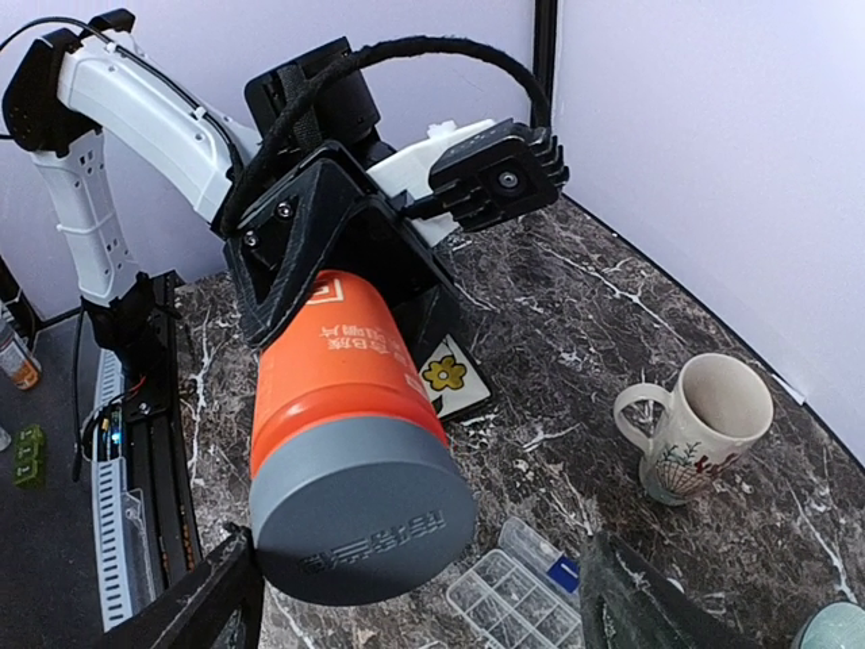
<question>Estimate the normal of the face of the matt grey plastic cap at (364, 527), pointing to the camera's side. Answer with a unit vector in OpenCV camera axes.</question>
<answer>x=0.33, y=0.39, z=-0.86</answer>
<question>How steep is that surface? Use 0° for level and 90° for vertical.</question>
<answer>72 degrees</answer>
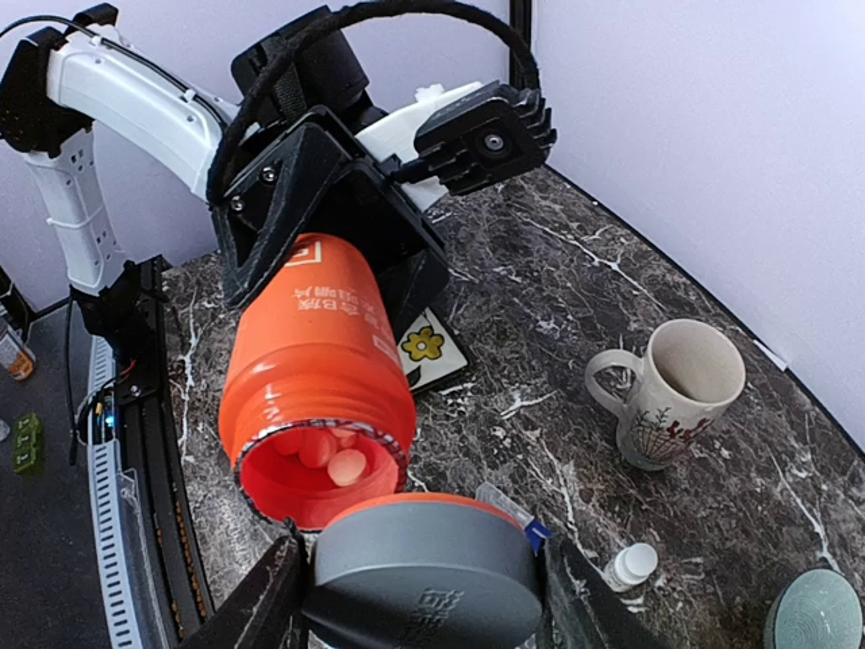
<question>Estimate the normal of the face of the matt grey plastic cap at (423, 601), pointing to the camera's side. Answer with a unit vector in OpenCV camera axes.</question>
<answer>x=0.02, y=0.37, z=-0.93</answer>
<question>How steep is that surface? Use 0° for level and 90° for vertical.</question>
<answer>64 degrees</answer>
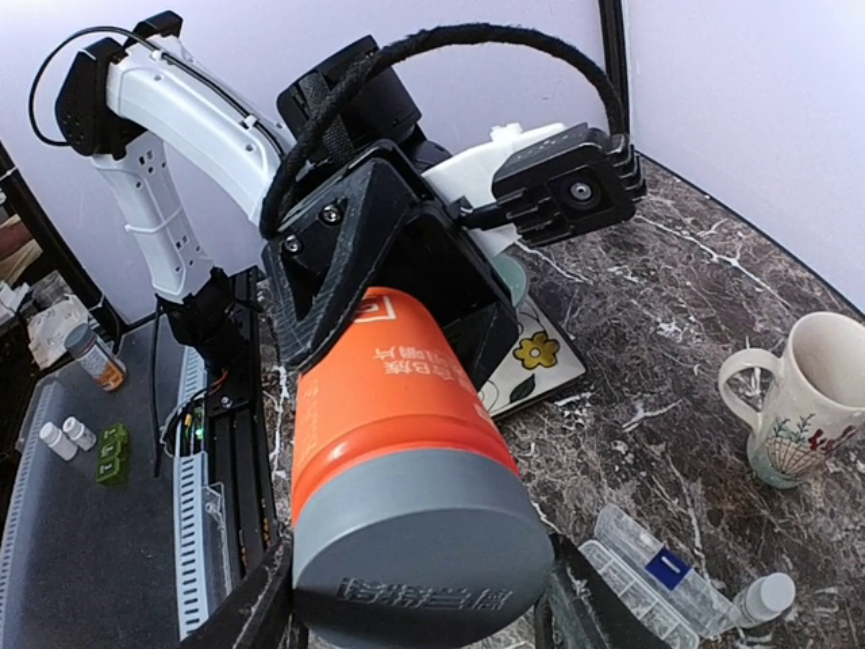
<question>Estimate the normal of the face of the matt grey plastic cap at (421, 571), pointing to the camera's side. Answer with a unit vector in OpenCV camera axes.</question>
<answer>x=0.19, y=0.33, z=-0.93</answer>
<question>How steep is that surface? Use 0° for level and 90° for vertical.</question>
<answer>68 degrees</answer>
